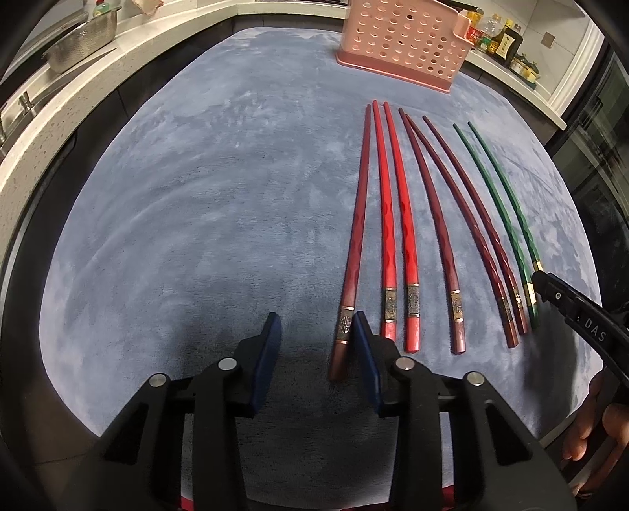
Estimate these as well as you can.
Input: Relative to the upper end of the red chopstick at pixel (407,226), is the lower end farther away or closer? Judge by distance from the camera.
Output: Closer
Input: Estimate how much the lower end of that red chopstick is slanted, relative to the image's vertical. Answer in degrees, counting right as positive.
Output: 6
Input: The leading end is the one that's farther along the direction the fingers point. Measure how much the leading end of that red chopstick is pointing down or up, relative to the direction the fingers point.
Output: Up by 50 degrees
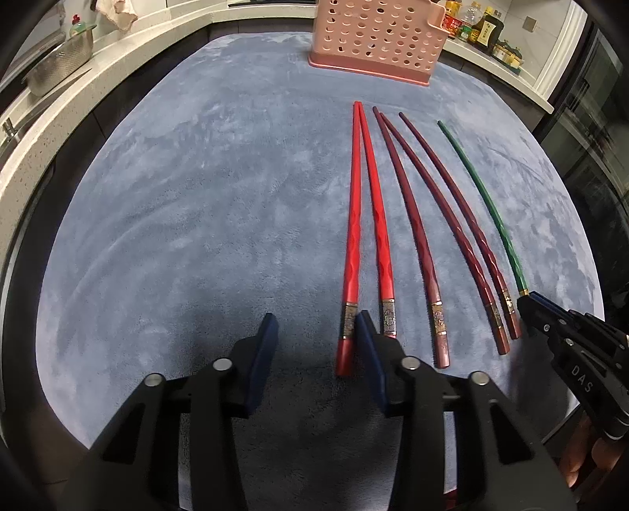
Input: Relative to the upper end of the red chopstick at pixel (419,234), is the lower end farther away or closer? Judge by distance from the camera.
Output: Closer
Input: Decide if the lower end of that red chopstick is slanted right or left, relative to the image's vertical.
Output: Right
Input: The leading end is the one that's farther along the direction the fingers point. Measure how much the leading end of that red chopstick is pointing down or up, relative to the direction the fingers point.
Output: Up by 50 degrees
